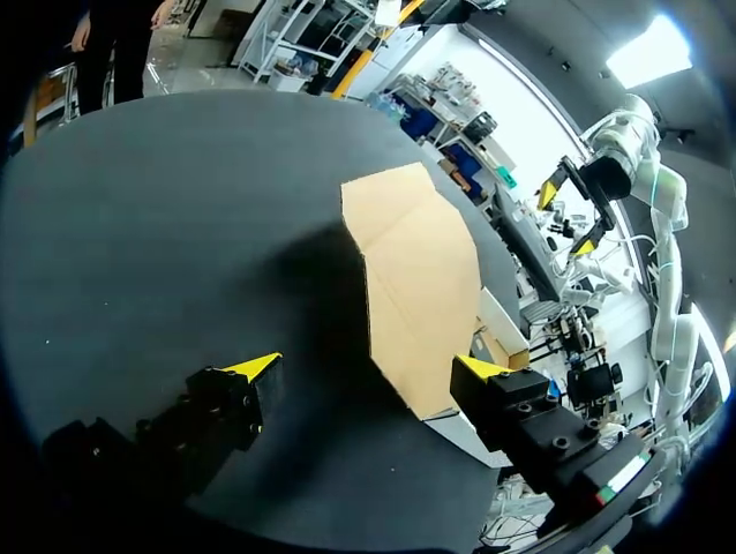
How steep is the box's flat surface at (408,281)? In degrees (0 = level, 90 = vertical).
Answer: 15 degrees
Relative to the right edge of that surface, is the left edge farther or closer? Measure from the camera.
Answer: closer
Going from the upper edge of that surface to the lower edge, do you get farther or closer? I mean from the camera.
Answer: closer
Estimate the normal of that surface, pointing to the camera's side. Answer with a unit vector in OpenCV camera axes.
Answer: (0.72, -0.28, -0.64)
